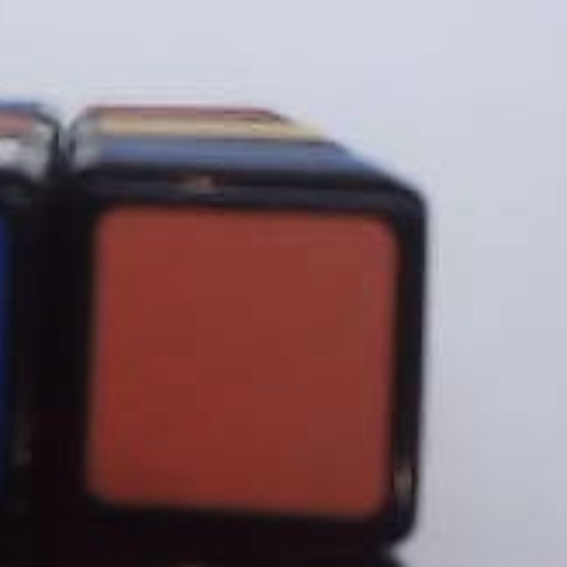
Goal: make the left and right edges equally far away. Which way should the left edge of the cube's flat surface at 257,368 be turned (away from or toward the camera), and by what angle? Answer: Turn it 6° away from the camera.
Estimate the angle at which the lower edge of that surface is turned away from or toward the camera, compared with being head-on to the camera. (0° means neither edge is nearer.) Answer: 12° away from the camera.
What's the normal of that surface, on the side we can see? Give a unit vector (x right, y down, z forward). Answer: x=0.12, y=0.15, z=-0.98
